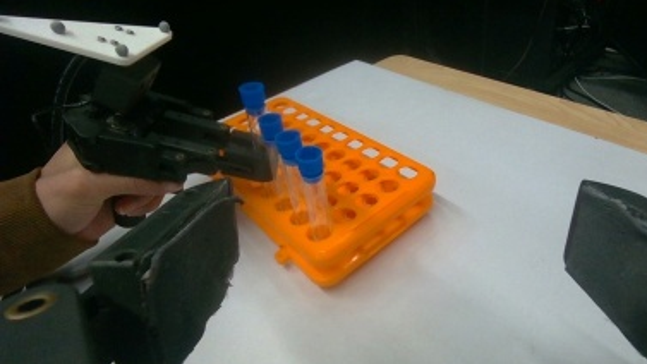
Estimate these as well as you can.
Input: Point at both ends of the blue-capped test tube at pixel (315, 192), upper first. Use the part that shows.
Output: (307, 146) and (322, 239)
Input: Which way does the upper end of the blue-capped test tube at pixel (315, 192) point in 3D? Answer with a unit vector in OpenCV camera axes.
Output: (-0.10, -0.74, -0.66)
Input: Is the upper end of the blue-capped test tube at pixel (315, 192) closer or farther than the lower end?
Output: closer
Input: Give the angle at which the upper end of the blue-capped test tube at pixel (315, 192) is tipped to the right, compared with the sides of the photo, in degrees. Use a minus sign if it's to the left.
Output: -9
